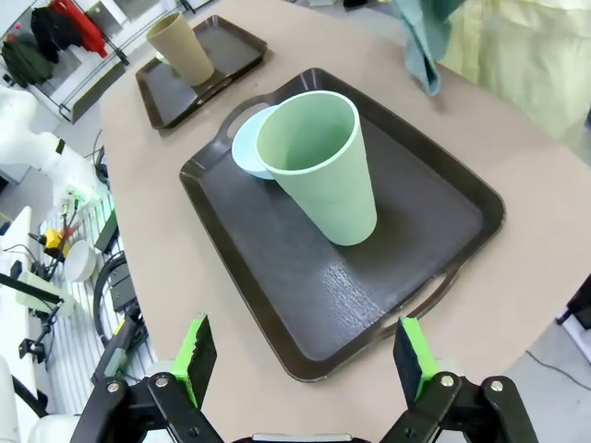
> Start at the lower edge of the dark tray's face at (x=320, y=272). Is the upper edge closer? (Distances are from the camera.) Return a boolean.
False
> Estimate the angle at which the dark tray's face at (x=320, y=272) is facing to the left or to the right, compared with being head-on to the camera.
To the left by 17 degrees
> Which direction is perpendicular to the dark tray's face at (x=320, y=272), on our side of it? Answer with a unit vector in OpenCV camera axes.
(-0.34, -0.44, -0.83)
